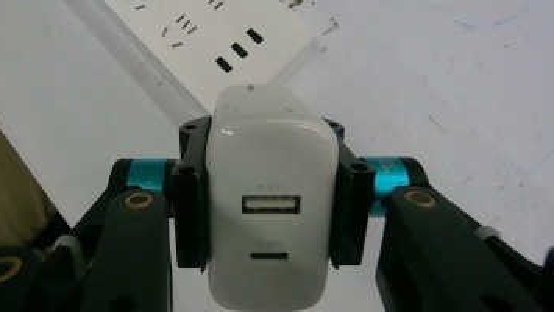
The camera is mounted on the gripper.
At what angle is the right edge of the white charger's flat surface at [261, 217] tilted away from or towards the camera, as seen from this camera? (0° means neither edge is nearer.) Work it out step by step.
Normal (right, down, forward): x=0.13, y=0.32, z=-0.94
Result: away from the camera by 5°

